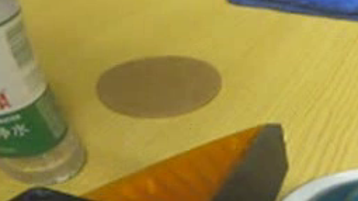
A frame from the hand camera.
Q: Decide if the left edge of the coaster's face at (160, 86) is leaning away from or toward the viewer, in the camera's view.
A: away
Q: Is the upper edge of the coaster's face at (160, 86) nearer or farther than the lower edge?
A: farther
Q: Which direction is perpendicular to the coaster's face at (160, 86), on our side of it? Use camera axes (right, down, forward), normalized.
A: x=-0.13, y=-0.80, z=-0.58
